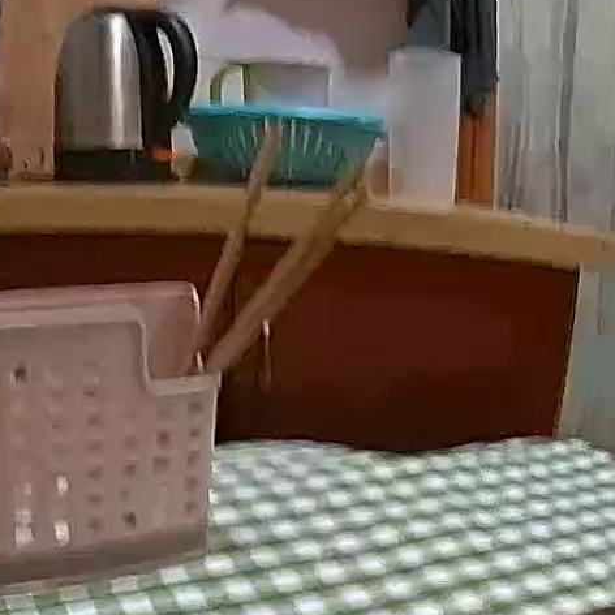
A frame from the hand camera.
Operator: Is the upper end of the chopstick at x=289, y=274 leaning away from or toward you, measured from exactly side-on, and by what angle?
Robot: Toward me by 13 deg
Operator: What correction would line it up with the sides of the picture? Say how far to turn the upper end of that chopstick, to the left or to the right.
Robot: Turn it to the left by 38 deg
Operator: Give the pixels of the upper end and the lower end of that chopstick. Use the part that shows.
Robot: x=369, y=173 and x=209, y=376
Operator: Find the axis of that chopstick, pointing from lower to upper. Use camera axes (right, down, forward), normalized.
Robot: x=0.61, y=-0.75, z=-0.24
